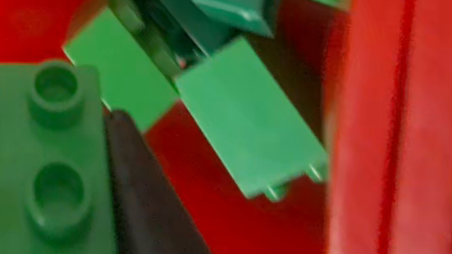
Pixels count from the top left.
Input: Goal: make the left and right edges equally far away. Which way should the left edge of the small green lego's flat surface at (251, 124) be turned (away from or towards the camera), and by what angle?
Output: Turn it 15 deg towards the camera
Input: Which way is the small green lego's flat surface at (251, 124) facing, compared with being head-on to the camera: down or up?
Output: Down
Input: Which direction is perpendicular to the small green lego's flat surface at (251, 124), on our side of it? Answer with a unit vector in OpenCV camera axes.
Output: (-0.26, 0.44, -0.86)
